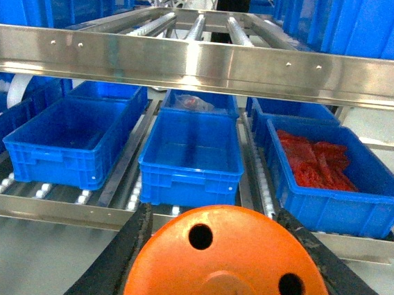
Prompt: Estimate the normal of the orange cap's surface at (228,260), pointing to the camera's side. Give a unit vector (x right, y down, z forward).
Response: x=0.02, y=-0.48, z=-0.88

